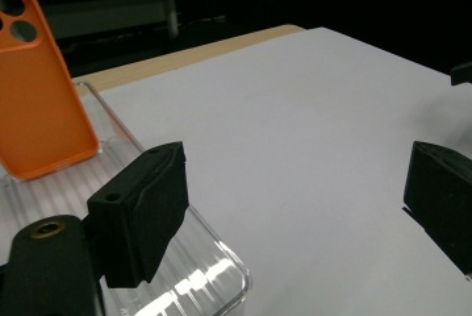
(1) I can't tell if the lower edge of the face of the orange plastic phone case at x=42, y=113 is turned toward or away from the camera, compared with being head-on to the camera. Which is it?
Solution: away from the camera
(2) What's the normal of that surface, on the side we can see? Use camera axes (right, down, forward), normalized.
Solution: [0.53, 0.42, -0.74]
